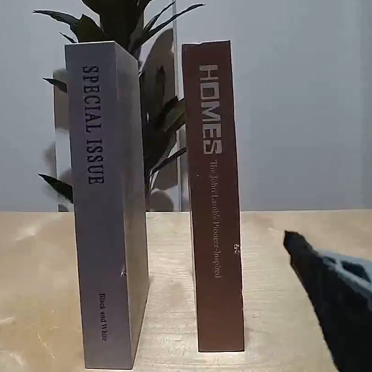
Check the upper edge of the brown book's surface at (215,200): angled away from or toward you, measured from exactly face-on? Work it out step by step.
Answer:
Normal (right, down, forward): [-0.01, 0.19, -0.98]
Result: toward
